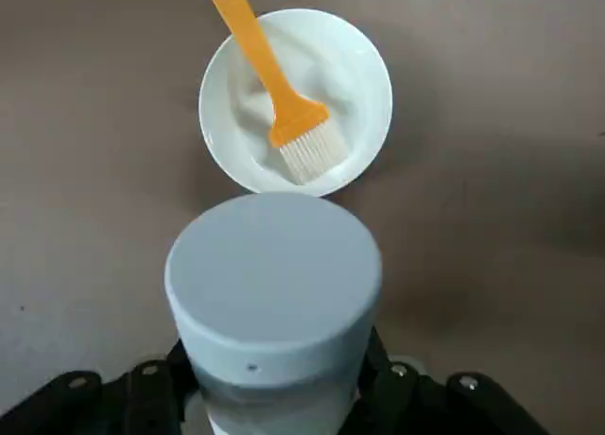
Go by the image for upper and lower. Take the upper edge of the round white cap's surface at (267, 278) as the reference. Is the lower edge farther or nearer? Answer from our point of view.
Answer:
nearer
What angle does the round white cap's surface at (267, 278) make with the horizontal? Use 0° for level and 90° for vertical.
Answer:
44 degrees
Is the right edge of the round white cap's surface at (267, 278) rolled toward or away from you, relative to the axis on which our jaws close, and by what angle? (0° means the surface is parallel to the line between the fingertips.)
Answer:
away by 2 degrees
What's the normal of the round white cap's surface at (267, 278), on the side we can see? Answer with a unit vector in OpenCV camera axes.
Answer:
(0.01, -0.70, -0.71)
